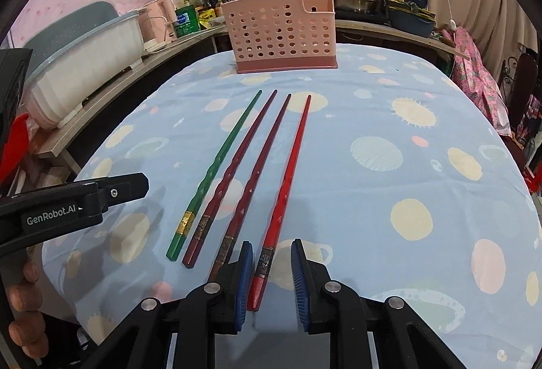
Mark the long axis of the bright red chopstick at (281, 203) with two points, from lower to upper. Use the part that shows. (250, 310) and (309, 94)
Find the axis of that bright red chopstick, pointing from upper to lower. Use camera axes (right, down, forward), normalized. x=-0.25, y=0.76, z=-0.60
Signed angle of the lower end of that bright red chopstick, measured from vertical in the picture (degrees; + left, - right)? 15
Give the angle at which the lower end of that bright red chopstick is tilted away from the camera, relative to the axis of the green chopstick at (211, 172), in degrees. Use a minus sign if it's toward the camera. 0
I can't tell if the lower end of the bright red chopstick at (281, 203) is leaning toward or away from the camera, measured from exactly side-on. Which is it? Toward.
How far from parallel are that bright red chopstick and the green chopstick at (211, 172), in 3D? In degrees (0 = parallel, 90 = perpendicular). 1 degree.
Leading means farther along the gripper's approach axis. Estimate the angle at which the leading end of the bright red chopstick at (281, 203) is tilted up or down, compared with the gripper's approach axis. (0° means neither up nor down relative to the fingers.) Up by 40 degrees.
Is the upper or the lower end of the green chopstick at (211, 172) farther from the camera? Upper.
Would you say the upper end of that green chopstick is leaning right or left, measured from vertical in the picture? Right.
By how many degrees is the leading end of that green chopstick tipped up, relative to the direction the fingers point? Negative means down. 40
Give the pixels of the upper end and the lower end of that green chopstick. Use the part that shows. (261, 90) and (170, 259)
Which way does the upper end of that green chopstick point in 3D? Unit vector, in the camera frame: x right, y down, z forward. x=0.24, y=-0.76, z=0.60
